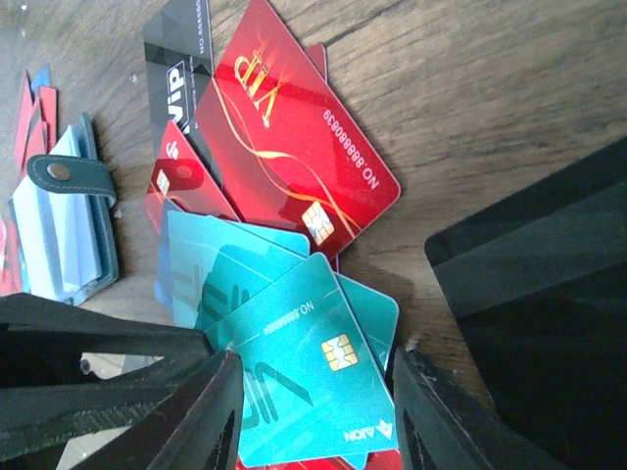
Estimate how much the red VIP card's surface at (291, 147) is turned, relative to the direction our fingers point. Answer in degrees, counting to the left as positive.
43

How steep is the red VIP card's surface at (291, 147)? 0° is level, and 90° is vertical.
0°

